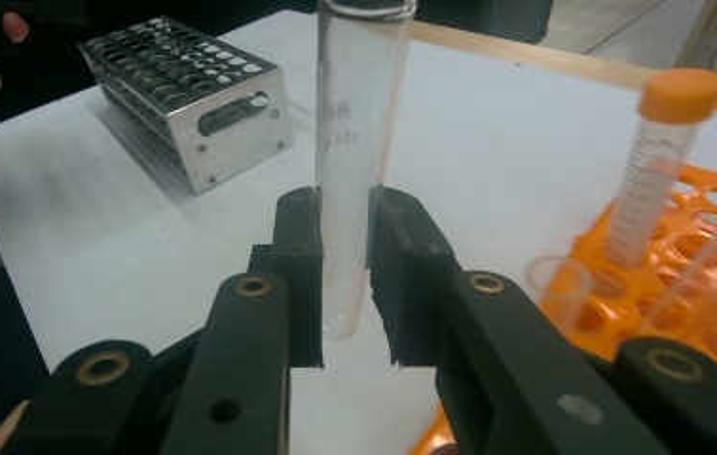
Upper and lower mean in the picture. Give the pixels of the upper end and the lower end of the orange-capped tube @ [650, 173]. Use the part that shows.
[688, 69] and [618, 265]

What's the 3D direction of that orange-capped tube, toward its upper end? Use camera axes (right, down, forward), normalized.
(-0.18, -0.73, -0.67)

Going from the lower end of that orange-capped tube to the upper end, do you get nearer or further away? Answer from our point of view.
nearer

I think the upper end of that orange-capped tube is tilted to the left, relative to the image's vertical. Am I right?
no

